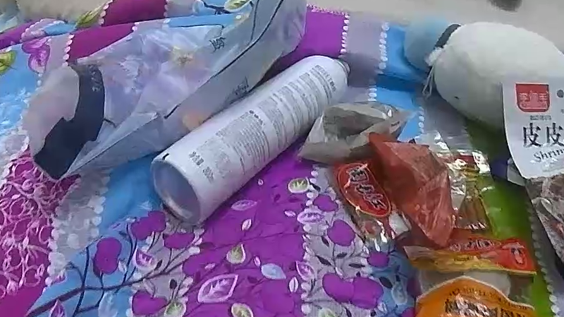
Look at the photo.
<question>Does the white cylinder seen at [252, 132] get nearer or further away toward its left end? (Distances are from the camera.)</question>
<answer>nearer</answer>
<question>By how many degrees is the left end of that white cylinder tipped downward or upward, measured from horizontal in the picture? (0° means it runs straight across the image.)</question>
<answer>39 degrees down</answer>
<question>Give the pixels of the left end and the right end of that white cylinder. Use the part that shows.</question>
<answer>[166, 206] and [344, 63]</answer>
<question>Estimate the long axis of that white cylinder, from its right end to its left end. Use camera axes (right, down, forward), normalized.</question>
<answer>[-0.59, 0.53, -0.61]</answer>
